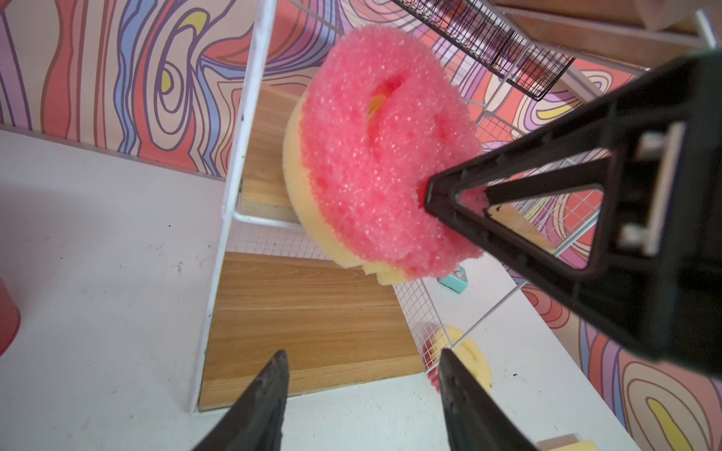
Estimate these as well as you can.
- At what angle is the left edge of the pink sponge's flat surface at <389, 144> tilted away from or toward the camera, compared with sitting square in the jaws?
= Toward by 33 degrees
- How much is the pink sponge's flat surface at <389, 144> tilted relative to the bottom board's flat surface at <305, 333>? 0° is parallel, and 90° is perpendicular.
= 38 degrees
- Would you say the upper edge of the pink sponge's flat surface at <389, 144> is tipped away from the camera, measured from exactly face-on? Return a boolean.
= True
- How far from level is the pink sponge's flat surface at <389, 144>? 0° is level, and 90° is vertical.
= 38 degrees
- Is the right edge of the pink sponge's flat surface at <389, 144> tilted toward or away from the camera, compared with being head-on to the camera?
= Away
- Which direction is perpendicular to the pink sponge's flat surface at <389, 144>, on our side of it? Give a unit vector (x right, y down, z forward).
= x=0.54, y=-0.16, z=-0.83
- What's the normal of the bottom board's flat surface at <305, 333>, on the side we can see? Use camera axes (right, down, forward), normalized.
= x=0.41, y=-0.73, z=-0.55
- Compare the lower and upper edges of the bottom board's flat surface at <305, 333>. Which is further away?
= Upper
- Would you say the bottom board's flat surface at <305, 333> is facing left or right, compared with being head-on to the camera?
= Right
